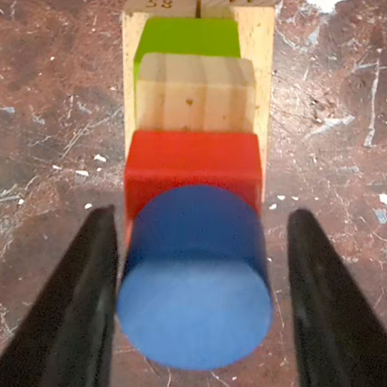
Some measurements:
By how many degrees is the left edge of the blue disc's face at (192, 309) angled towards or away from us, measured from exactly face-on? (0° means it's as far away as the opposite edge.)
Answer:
4° away from us
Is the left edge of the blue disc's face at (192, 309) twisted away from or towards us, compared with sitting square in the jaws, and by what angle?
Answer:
2° away from us
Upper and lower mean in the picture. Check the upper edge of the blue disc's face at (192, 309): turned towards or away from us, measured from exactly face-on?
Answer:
Towards us
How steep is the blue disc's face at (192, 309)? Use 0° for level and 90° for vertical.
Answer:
2°
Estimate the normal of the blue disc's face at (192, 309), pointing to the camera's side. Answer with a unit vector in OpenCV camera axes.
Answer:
x=-0.05, y=0.64, z=-0.76
